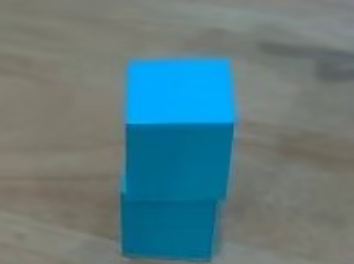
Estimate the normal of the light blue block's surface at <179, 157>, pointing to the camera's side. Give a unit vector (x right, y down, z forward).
[0.00, 0.67, -0.75]

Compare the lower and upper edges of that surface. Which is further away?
The lower edge.

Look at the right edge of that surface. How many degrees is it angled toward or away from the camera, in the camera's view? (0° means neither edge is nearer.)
0°.

